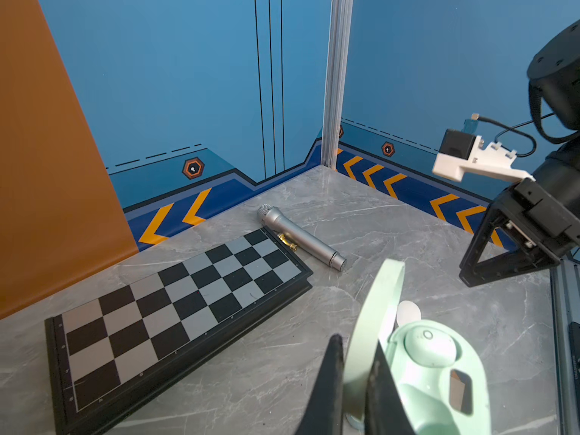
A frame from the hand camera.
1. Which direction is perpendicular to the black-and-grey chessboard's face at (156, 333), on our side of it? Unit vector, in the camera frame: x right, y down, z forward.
x=0.00, y=-0.80, z=-0.60
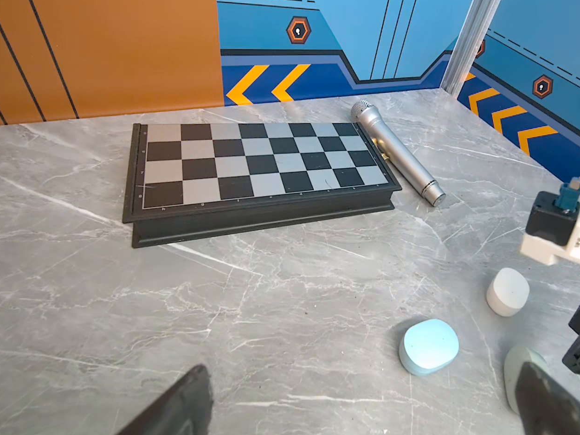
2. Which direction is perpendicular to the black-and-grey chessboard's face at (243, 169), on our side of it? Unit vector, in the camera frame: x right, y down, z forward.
x=0.07, y=-0.68, z=-0.73
